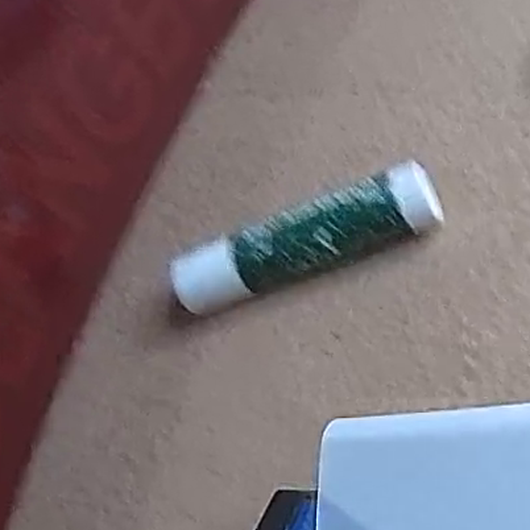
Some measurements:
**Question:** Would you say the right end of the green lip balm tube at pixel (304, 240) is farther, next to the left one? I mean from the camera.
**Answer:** No

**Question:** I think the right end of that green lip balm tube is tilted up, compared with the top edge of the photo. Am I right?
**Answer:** Yes

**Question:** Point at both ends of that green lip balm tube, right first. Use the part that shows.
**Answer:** (435, 190) and (173, 292)

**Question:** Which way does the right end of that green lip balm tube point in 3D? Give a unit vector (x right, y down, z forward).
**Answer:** (0.89, -0.34, -0.31)

